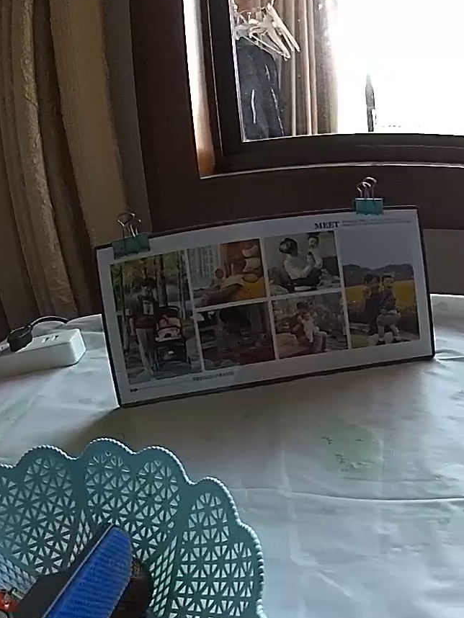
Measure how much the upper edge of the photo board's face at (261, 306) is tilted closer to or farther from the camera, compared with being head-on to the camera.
0 degrees.
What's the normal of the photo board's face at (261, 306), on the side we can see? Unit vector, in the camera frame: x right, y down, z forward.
[-0.01, 0.01, -1.00]
